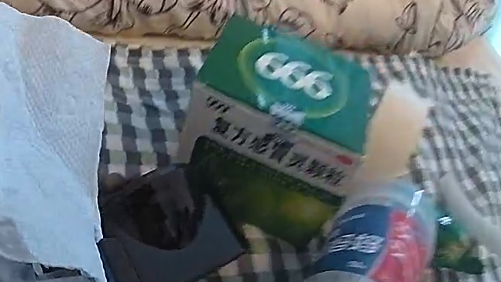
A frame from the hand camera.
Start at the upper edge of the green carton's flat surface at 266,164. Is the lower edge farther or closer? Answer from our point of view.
Farther.
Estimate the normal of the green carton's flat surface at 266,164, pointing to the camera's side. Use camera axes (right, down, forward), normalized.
[-0.25, 0.59, -0.77]
